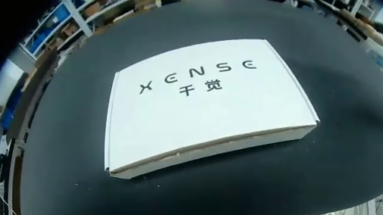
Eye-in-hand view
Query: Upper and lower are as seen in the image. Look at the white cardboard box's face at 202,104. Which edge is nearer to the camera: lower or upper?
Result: Lower.
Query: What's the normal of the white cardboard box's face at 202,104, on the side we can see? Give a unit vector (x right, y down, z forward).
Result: [-0.15, -0.58, -0.80]
